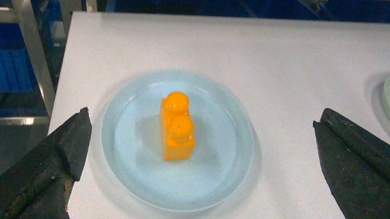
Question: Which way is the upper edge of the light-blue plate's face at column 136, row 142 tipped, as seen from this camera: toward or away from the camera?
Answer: Away from the camera

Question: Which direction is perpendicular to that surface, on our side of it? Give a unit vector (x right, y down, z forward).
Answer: (0.19, -0.55, -0.81)

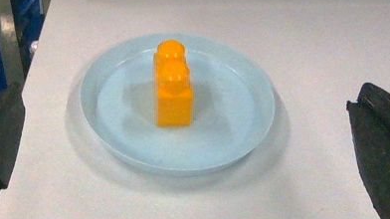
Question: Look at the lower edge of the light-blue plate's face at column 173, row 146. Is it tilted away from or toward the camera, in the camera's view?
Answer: Toward the camera

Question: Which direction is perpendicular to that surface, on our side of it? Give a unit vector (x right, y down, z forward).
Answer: (0.08, -0.70, -0.71)

